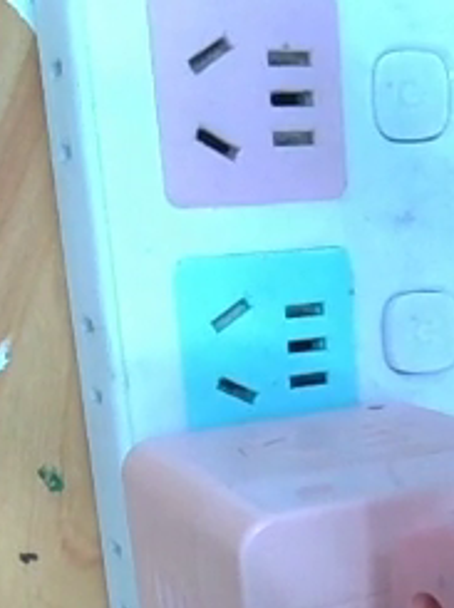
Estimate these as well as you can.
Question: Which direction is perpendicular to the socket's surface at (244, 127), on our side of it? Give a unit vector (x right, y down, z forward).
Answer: (0.35, -0.01, -0.94)

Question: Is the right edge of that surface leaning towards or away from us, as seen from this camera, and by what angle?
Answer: away by 22°

